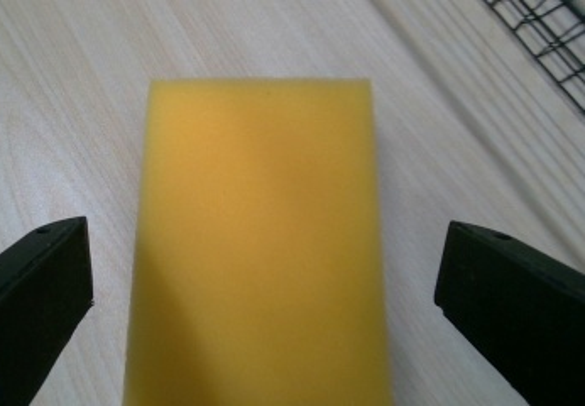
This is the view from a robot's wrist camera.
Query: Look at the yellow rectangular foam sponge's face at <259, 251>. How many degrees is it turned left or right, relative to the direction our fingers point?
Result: left by 3 deg
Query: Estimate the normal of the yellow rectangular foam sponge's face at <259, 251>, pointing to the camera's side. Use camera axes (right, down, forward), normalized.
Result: (0.14, -0.20, -0.97)
